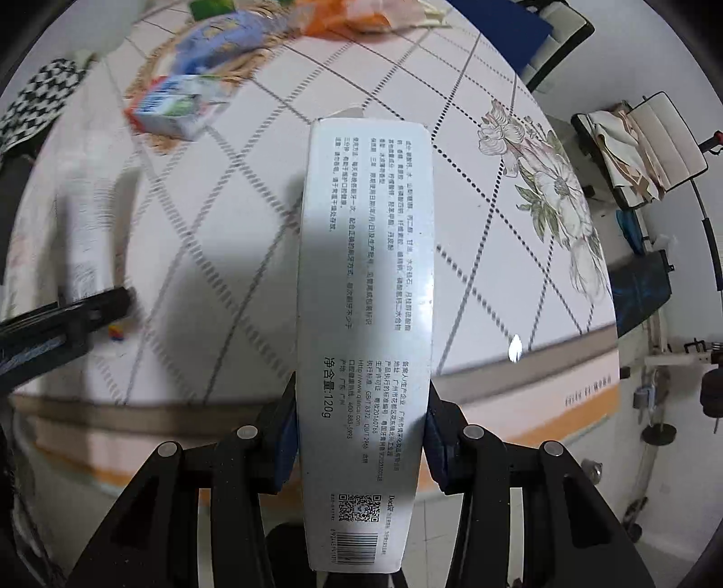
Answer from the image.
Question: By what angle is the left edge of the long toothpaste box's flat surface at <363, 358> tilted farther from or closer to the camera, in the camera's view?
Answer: closer to the camera by 2 deg

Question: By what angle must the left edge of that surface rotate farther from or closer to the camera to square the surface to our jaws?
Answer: turn it farther from the camera by 1 deg

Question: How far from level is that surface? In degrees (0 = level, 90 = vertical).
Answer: 10 deg

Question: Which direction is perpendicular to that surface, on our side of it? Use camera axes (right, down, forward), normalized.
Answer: (0.02, -0.03, -1.00)

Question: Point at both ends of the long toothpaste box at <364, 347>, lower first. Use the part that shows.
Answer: <358, 574> and <367, 117>

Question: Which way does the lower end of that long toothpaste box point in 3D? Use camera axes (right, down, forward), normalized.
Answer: (-0.02, 1.00, -0.03)

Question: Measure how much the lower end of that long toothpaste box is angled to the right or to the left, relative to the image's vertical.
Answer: to the left by 1 deg

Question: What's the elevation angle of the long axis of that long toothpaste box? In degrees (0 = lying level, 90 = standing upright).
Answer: 9 deg

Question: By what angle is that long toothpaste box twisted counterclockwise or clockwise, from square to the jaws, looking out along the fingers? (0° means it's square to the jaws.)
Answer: clockwise by 1 deg

